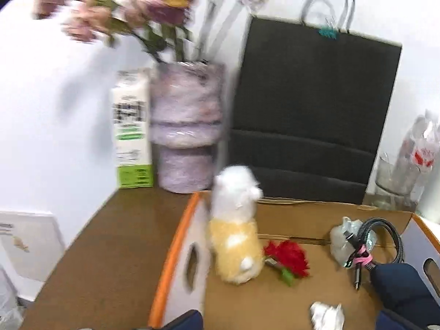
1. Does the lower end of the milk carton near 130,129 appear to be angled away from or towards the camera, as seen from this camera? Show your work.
Ends: lower 135,189; upper 130,70
Axis, upper to lower (right, down, forward): (-0.02, 0.94, 0.35)
Result: Away from the camera.
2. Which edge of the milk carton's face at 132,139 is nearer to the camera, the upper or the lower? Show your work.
Normal (right, down, forward): (0.02, 0.36, -0.93)
Result: The upper edge.
